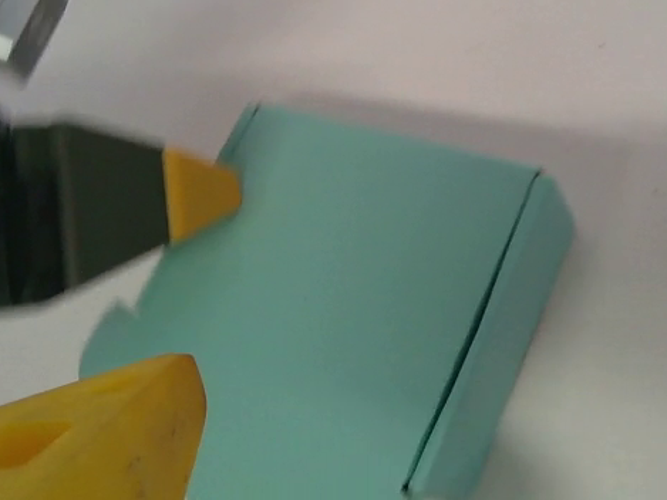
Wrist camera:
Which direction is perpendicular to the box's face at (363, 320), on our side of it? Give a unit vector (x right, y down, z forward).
(-0.44, -0.27, -0.86)
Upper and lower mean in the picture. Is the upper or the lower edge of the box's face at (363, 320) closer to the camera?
lower
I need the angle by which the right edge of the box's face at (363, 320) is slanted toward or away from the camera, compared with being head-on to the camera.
toward by 24 degrees
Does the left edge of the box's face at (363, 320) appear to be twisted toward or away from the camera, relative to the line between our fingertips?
away
